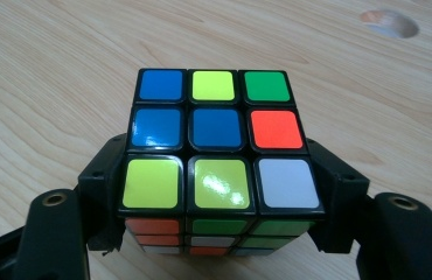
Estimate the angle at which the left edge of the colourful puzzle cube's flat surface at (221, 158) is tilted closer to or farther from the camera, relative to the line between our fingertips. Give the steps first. Normal (right, down, forward): [0.09, -0.53, -0.84]
Line between the fingertips: [0.99, 0.01, 0.13]
Result: Farther from the camera by 1 deg
